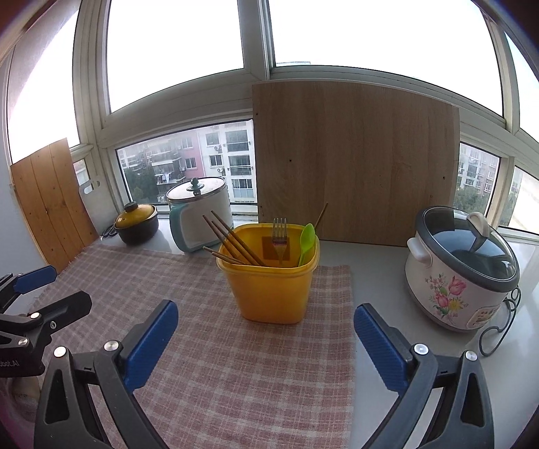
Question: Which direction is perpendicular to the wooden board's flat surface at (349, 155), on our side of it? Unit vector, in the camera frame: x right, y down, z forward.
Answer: (-0.24, 0.36, -0.90)

